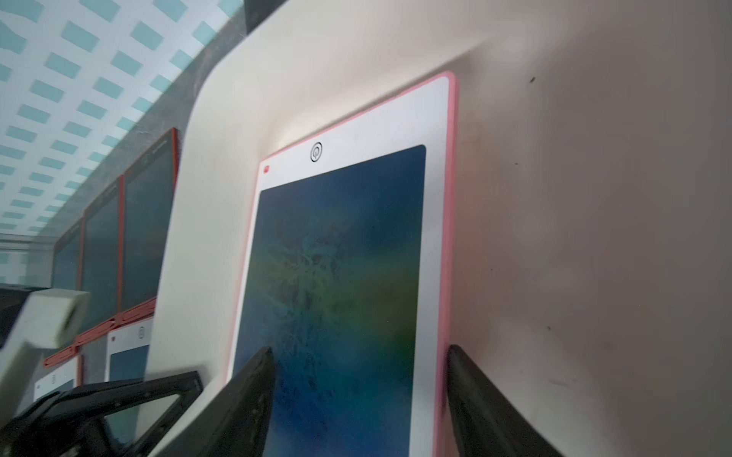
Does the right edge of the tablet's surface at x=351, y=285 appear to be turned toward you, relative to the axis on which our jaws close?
yes
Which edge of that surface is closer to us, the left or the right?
right
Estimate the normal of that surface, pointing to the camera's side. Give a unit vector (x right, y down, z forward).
[-0.60, -0.18, -0.78]
